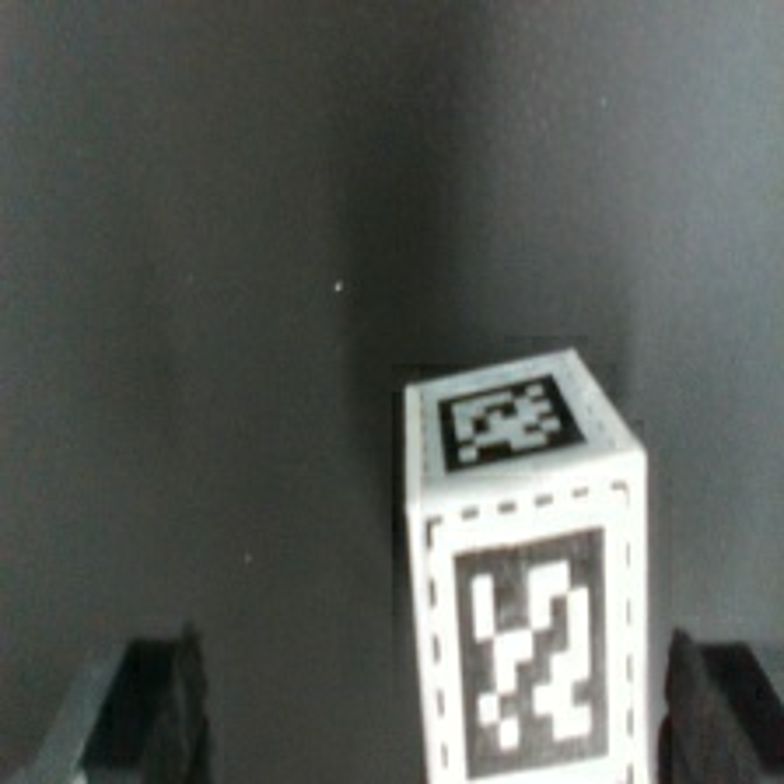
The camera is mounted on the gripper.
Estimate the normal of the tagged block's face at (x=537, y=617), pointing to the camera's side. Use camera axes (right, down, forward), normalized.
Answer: (-0.07, 0.27, -0.96)
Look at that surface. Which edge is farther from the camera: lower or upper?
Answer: lower
